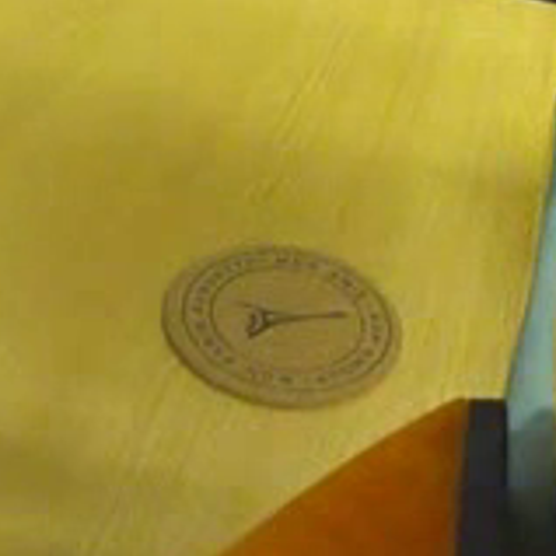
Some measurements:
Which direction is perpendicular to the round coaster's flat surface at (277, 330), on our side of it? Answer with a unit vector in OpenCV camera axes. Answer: x=0.12, y=-0.69, z=-0.71
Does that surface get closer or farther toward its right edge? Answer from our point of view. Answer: Farther.
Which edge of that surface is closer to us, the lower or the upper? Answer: The lower edge.
